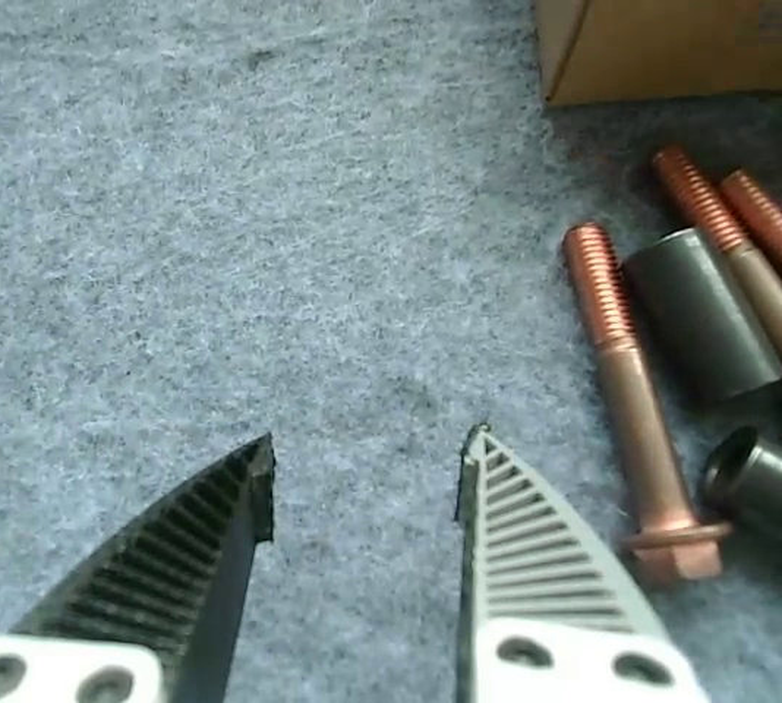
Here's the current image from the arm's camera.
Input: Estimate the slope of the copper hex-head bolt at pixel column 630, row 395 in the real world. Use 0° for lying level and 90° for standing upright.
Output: 5 degrees
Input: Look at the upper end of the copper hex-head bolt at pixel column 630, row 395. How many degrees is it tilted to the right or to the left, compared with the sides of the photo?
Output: left by 16 degrees
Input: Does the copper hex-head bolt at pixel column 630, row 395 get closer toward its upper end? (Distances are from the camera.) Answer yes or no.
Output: no
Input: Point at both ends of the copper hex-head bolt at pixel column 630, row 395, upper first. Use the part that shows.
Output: column 580, row 225 and column 685, row 580
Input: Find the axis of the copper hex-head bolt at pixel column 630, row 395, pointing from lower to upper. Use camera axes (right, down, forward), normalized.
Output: x=-0.17, y=-0.94, z=0.30
